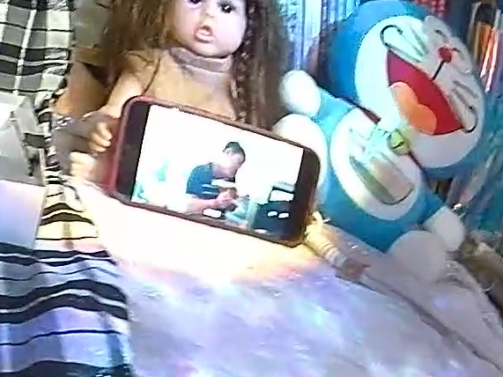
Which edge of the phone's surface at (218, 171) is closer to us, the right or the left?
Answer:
the left edge
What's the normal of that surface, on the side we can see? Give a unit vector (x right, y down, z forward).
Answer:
x=0.37, y=0.13, z=-0.92
